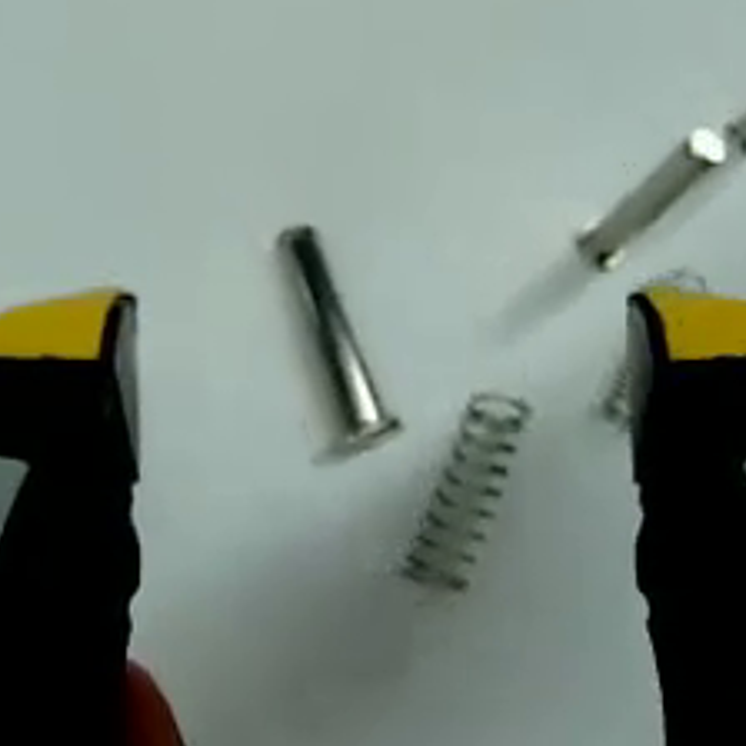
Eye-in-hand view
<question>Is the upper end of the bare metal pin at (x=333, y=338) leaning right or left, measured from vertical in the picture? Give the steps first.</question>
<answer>Ends: upper (x=296, y=227); lower (x=374, y=447)
Result: Left.</answer>
